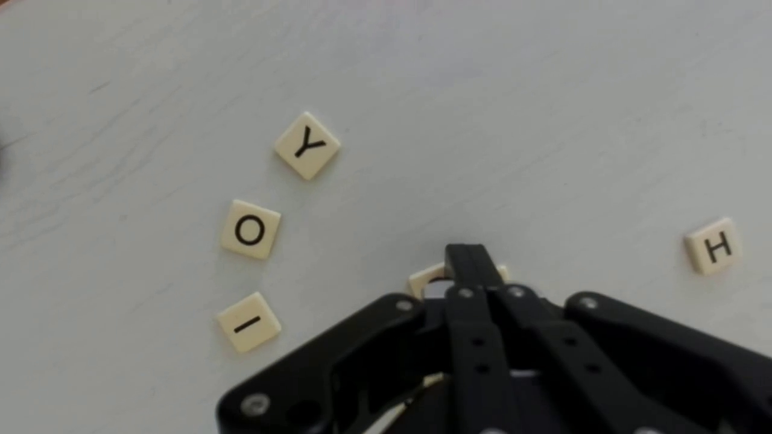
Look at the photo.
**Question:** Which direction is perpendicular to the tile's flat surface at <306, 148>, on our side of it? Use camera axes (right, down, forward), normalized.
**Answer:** [0.10, 0.14, -0.98]

